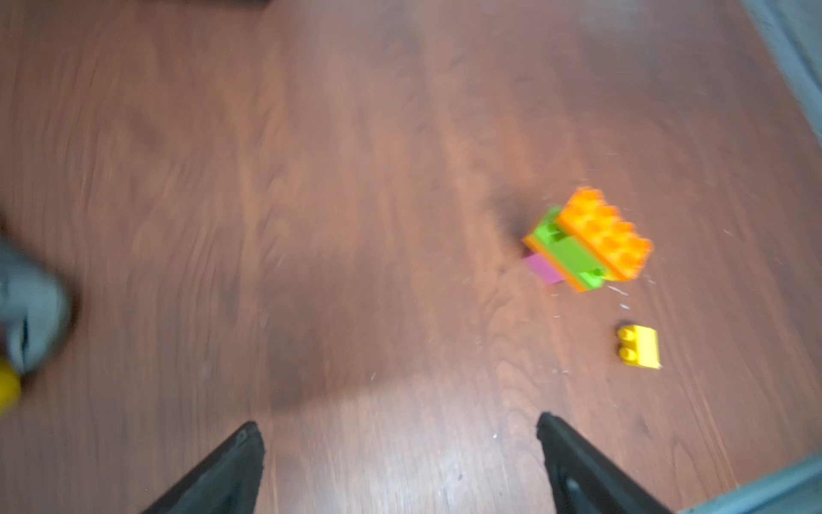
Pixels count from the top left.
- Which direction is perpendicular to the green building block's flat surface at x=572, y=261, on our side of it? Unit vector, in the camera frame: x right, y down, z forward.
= [-0.62, 0.68, -0.39]
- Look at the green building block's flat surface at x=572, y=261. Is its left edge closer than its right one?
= No.
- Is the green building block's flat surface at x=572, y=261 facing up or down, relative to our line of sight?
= Down.
